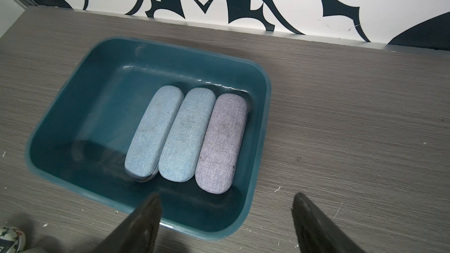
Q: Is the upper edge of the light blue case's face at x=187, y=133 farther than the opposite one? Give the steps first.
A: Normal (right, down, forward): (-0.19, -0.33, -0.93)
Result: Yep.
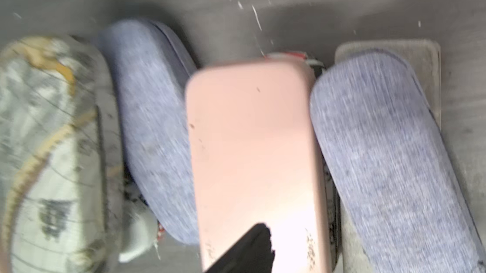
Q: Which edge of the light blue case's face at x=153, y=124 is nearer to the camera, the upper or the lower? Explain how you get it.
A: Normal (right, down, forward): (-0.45, 0.23, -0.87)
Result: Upper.
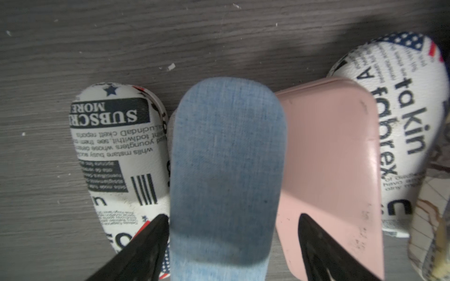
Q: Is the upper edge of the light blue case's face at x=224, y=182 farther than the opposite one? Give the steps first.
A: Normal (right, down, forward): (-0.08, 0.17, -0.98)
Result: Nope.
